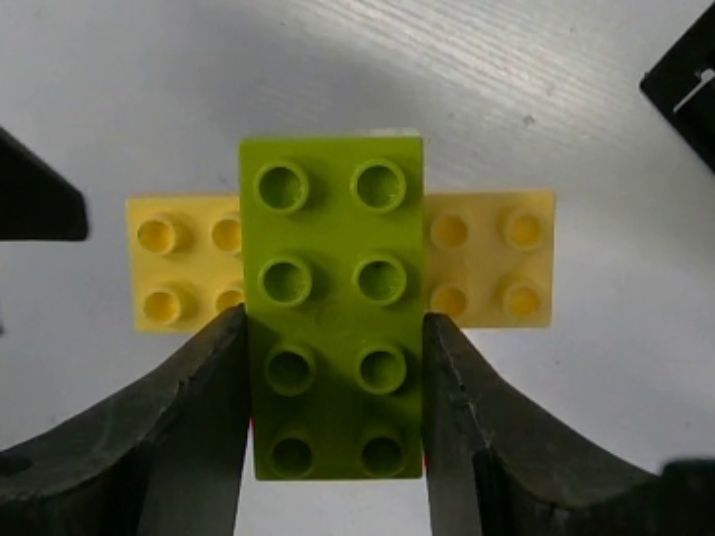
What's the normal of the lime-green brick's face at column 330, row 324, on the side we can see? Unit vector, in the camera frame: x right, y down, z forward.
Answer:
(0.03, 0.19, -0.98)
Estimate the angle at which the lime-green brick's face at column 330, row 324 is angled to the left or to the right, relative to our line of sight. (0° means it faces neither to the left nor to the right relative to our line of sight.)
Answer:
0 degrees
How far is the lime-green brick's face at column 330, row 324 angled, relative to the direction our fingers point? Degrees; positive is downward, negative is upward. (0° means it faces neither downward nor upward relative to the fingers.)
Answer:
-42
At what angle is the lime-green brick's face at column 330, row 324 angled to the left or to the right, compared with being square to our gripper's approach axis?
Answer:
To the right by 4 degrees
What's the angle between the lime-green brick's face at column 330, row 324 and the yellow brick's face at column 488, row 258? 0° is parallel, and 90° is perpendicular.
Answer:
5 degrees
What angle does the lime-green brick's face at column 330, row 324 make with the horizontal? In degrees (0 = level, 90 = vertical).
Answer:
25 degrees
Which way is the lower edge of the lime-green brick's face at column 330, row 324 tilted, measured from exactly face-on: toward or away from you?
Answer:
Away from me
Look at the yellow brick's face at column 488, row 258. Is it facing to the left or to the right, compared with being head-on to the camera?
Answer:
To the right
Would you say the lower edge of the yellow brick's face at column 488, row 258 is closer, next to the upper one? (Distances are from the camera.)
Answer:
No
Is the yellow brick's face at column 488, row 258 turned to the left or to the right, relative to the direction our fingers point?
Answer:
To the right
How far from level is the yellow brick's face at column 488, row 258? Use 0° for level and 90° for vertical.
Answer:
29 degrees
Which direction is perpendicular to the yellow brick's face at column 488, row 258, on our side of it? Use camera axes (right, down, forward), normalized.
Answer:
(0.11, 0.17, -0.98)
